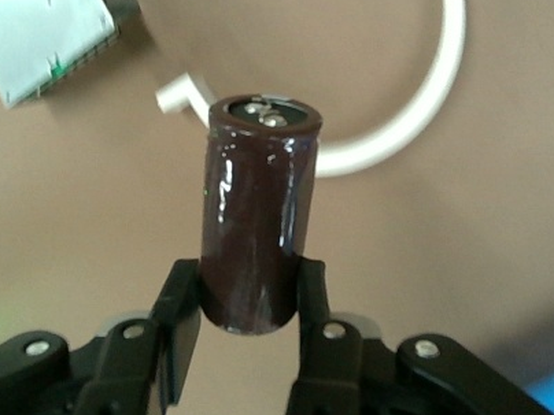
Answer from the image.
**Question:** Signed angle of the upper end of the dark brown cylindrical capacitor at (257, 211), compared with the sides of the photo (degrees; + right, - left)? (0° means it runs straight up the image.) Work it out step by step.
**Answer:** Ends: upper (270, 97); lower (243, 333)
Result: 7

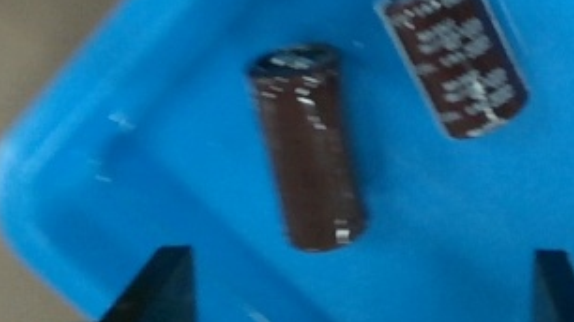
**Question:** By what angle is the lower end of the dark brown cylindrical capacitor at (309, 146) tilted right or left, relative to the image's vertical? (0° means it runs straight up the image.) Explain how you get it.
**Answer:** Ends: lower (326, 250); upper (292, 46)
Result: 9° right.

